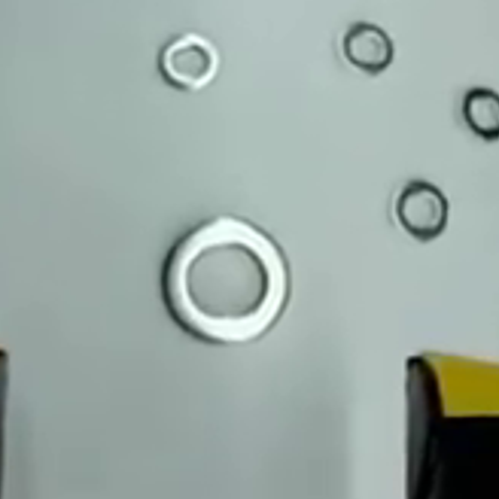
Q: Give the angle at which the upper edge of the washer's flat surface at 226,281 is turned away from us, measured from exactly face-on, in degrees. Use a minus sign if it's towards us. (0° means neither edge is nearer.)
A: 7
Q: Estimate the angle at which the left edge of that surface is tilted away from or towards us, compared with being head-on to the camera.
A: 5° towards
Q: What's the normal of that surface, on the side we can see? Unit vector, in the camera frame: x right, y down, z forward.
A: (0.12, -0.17, -0.98)
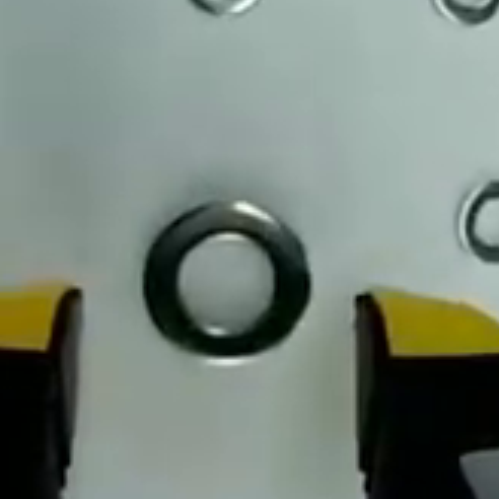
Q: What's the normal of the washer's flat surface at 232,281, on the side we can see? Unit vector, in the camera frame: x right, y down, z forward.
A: (0.03, 0.12, -0.99)
